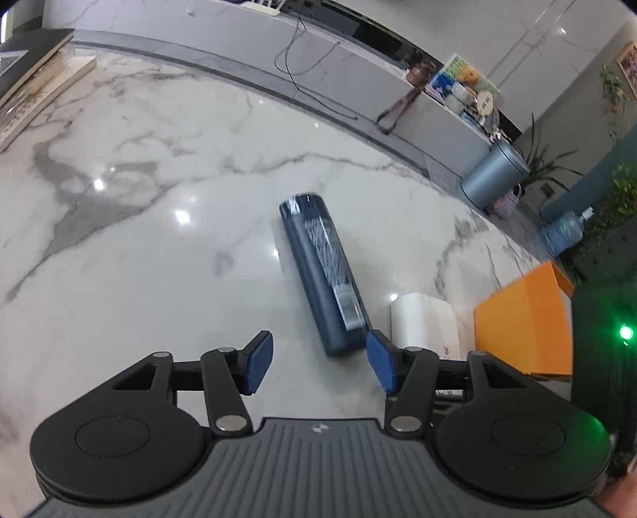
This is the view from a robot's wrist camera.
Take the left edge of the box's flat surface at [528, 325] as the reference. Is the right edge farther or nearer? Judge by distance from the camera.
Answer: nearer
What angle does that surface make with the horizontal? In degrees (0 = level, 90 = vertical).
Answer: 90°
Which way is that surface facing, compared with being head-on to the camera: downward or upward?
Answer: upward
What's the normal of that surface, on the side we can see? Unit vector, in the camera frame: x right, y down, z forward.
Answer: x=-0.87, y=-0.44, z=-0.21
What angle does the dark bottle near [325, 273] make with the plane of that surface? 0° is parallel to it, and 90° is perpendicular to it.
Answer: 31°
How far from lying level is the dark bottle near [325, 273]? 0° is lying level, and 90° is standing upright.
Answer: 1°
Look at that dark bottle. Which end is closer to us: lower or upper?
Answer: the lower end
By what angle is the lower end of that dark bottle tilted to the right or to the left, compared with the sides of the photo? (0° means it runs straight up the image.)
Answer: to the right by 18°
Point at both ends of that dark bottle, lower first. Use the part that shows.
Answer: [351, 351] and [299, 194]
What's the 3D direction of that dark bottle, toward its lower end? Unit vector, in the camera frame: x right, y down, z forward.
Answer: x=0.27, y=0.85, z=-0.45
